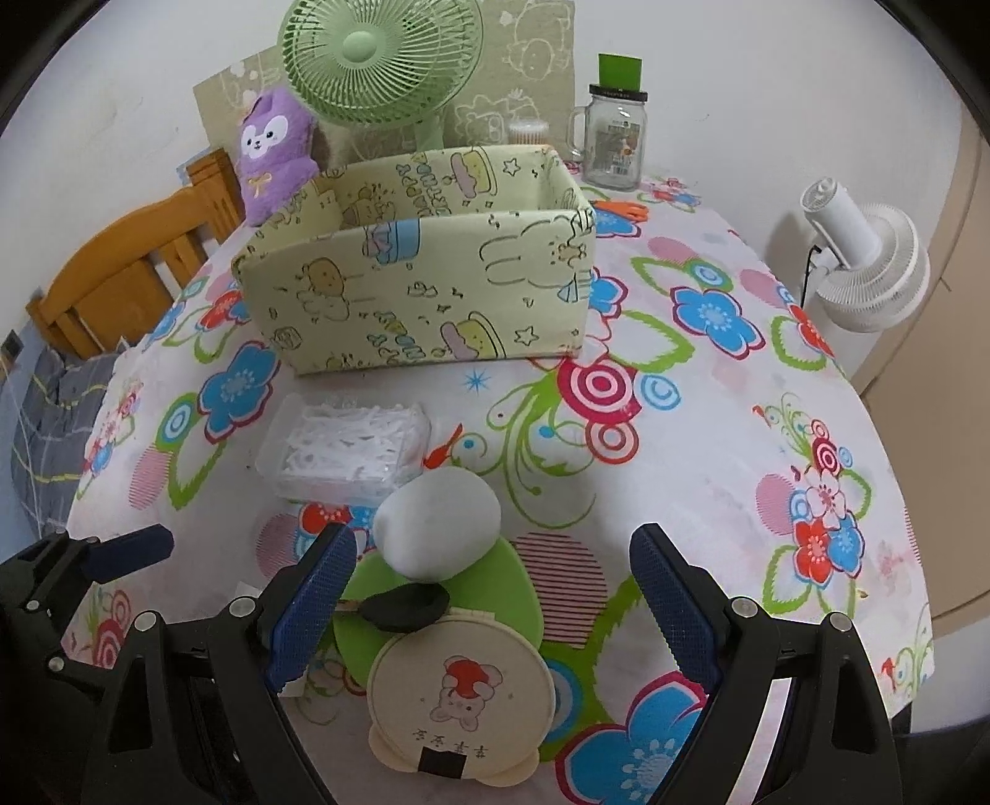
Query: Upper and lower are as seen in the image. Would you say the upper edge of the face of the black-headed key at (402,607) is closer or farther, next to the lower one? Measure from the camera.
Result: farther
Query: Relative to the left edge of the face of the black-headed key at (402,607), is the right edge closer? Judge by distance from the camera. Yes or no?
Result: yes
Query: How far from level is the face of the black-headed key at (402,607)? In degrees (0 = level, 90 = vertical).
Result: 43 deg
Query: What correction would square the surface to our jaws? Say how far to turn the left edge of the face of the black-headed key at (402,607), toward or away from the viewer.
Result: turn it 16 deg toward the viewer
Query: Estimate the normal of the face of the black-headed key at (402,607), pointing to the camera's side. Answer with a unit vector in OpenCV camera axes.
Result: (-0.28, -0.94, -0.18)
